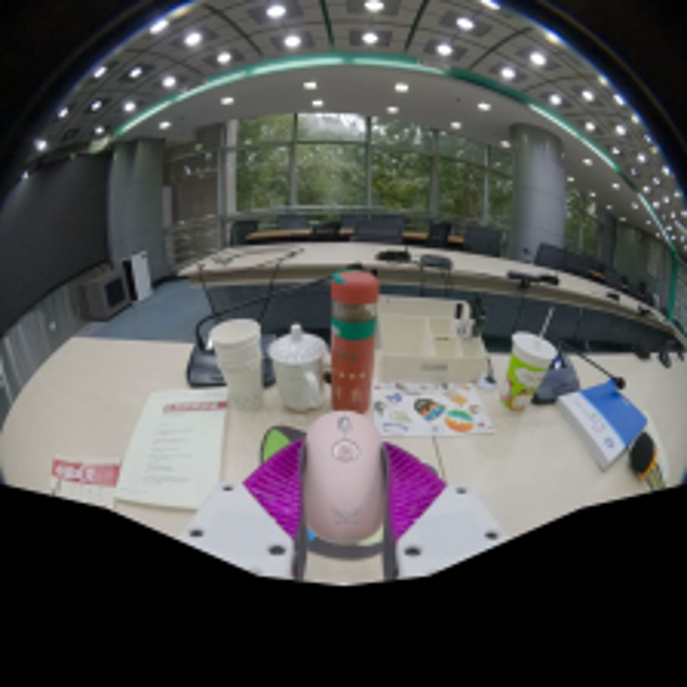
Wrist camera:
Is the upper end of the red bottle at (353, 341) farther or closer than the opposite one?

Closer

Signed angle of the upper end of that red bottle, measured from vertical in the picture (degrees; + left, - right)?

-2

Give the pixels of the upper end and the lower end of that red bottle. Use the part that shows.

(355, 271) and (349, 412)

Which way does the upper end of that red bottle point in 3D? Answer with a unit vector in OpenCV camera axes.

(0.03, -0.91, -0.41)

